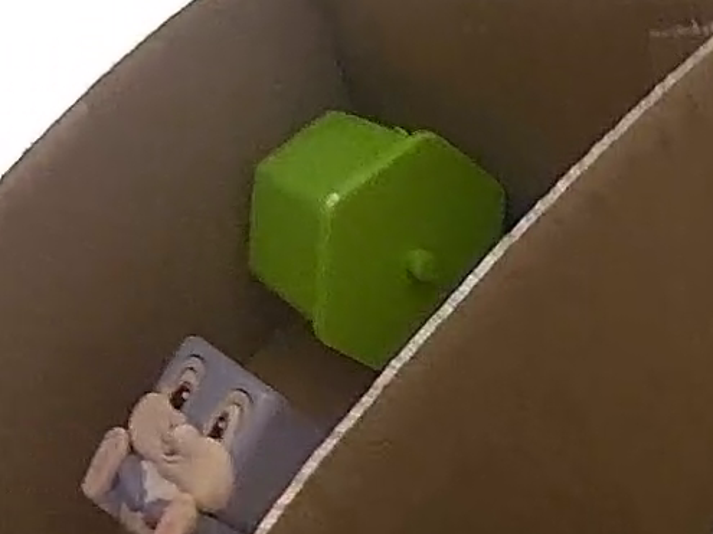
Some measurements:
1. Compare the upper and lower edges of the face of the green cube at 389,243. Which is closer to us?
The upper edge.
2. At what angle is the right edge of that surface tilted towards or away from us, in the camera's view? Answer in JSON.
{"direction": "away", "degrees": 31}
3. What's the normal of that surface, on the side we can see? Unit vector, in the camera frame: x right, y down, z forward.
[0.47, 0.29, -0.83]
